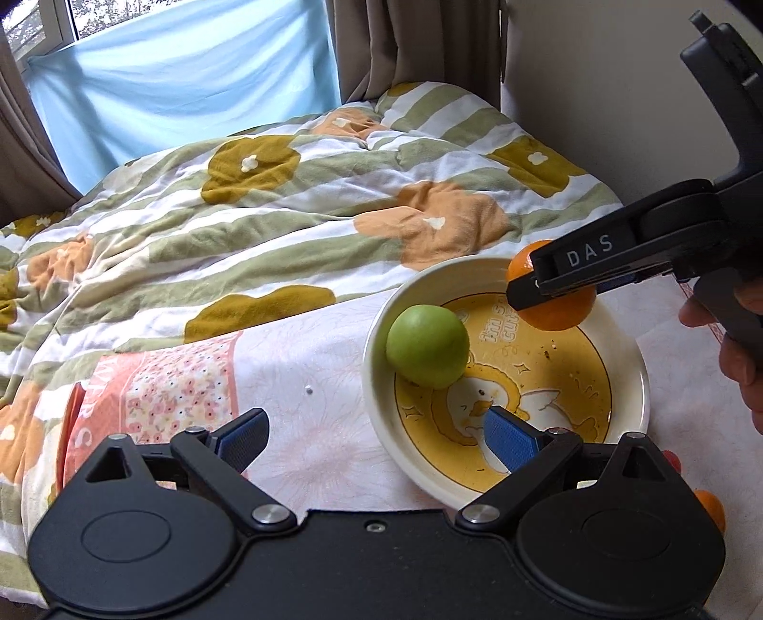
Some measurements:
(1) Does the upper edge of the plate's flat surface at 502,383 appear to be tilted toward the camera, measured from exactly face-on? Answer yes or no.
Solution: no
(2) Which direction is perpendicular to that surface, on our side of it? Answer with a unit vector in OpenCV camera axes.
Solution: x=-0.05, y=-0.62, z=-0.78
